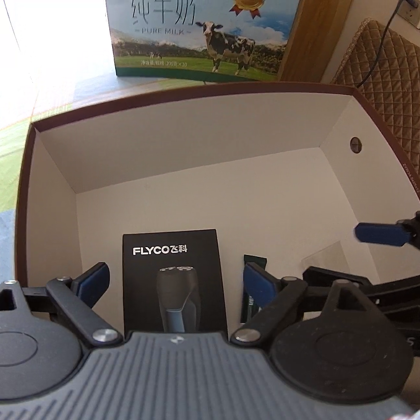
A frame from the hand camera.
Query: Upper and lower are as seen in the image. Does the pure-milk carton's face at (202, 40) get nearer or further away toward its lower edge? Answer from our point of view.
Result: further away
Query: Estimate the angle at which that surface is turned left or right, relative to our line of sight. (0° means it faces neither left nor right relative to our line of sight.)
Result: left by 3°
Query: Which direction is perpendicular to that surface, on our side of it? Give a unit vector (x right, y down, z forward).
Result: x=-0.06, y=0.88, z=-0.47
